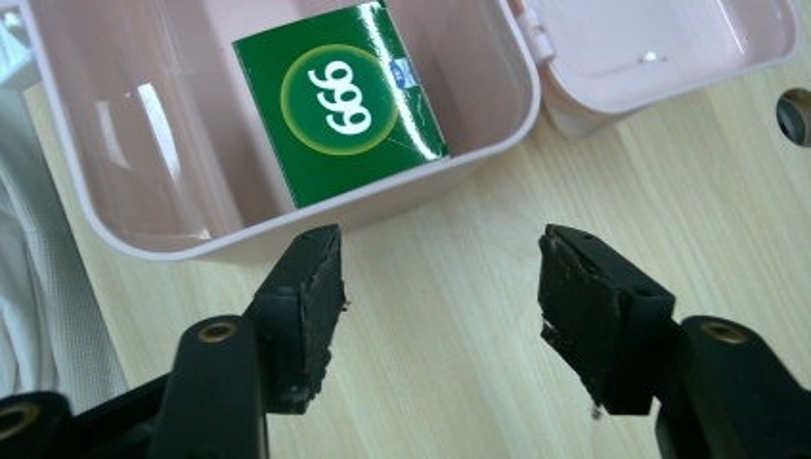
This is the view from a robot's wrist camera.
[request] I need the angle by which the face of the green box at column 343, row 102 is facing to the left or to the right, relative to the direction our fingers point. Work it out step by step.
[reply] Normal (right, down, forward): (0.14, -0.14, -0.98)
Fingers: (-0.01, -0.31, 0.95)
Result: Right by 8°
